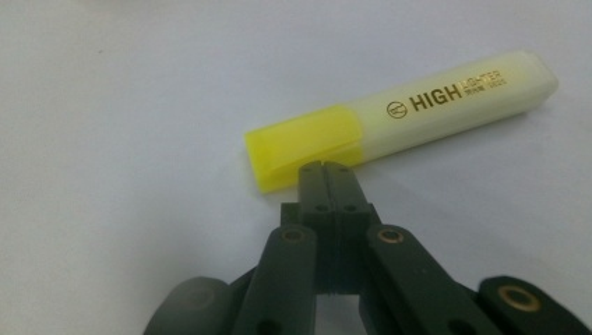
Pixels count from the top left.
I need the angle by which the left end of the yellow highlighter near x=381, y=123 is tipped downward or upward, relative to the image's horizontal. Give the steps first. Ends: left x=250, y=161; right x=555, y=73
Result: Down by 16 deg
